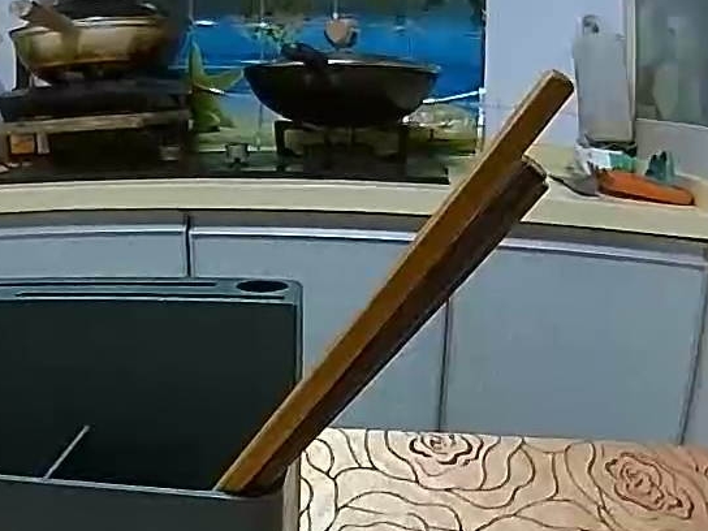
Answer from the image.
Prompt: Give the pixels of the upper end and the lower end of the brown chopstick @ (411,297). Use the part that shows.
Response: (587,95) and (228,498)

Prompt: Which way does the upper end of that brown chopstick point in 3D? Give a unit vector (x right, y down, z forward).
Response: x=0.58, y=-0.70, z=-0.42

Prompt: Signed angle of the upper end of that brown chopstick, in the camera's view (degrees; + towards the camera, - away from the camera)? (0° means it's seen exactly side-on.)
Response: 27

